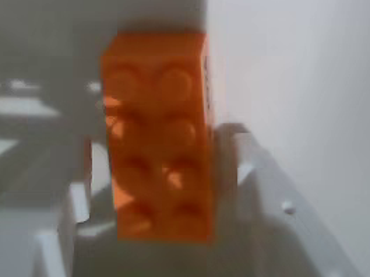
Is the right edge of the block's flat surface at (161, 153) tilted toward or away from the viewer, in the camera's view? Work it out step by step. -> Normal (right, down, forward): [-0.10, 0.41, -0.90]
Result: Toward the viewer
